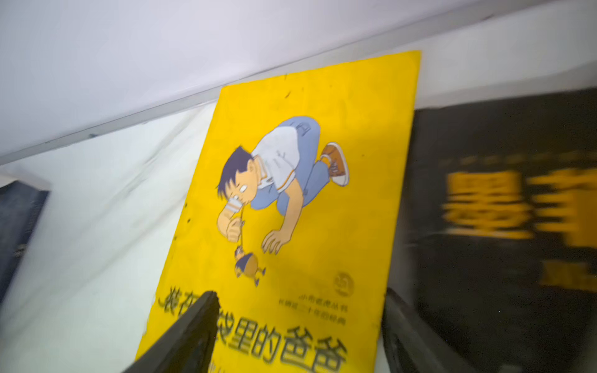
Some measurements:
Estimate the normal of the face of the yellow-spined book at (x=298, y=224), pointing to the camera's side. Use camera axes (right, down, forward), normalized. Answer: (-0.42, -0.24, -0.88)
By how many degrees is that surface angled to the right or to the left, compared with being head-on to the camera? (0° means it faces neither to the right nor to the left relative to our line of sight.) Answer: 25 degrees to the left.
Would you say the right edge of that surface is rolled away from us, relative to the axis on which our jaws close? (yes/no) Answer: No.
